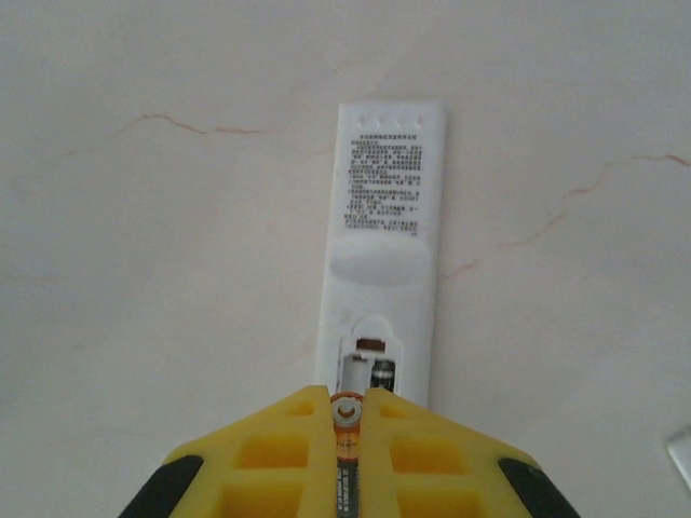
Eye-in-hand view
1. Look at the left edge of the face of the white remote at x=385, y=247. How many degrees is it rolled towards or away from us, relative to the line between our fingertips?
12° away
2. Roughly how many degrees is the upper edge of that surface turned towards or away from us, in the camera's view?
9° away
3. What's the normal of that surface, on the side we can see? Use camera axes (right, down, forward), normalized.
(-0.20, -0.14, -0.97)
